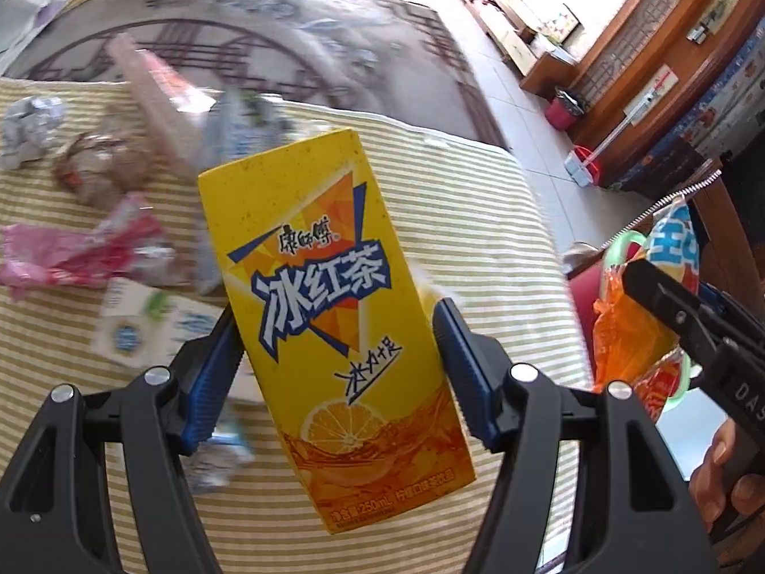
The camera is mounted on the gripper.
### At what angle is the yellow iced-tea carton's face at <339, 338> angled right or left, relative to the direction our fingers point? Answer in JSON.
{"direction": "right", "degrees": 4}

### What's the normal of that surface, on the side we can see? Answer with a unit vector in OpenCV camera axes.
[0.19, -0.02, -0.98]

